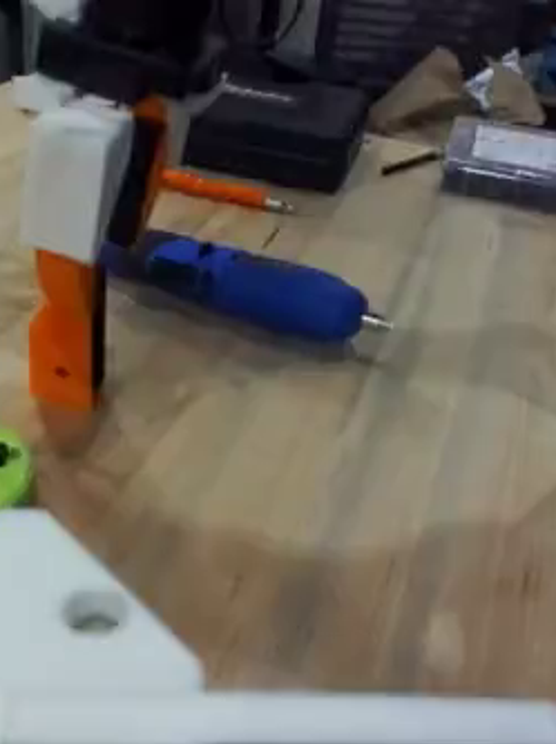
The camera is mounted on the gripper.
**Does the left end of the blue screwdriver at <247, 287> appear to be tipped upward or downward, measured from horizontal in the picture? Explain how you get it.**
Ends: left <108, 242>; right <387, 332>
Result: upward

